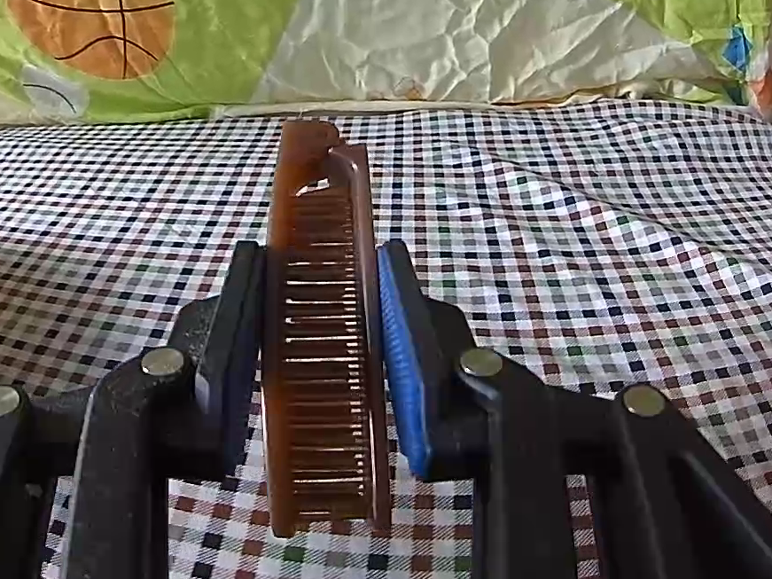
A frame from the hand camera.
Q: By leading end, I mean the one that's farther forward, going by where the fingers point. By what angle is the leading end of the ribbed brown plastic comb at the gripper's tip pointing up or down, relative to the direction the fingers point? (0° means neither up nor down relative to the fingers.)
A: 36° up.
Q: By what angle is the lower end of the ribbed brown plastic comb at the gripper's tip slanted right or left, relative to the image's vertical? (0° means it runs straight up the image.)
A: 1° right.
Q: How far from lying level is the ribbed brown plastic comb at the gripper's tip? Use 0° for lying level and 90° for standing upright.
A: 28°.
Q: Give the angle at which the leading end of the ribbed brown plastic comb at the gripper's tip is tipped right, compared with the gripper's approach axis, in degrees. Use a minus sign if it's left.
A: -1
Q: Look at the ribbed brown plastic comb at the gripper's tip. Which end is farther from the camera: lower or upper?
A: The upper end.
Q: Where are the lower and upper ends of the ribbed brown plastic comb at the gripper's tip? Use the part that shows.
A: [327, 536] and [317, 119]
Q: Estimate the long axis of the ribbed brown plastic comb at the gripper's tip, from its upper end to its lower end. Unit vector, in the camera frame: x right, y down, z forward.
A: x=0.08, y=0.93, z=-0.35
